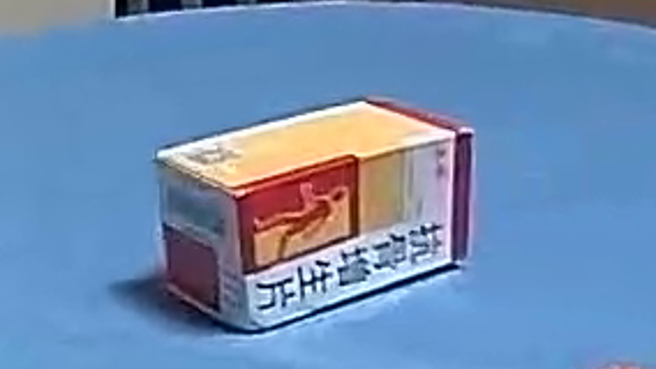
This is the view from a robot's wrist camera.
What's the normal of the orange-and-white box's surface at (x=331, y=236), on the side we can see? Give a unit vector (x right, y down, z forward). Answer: [0.59, 0.26, -0.76]
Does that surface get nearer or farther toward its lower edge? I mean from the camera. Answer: farther
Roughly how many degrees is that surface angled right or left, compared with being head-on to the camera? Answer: 38° right
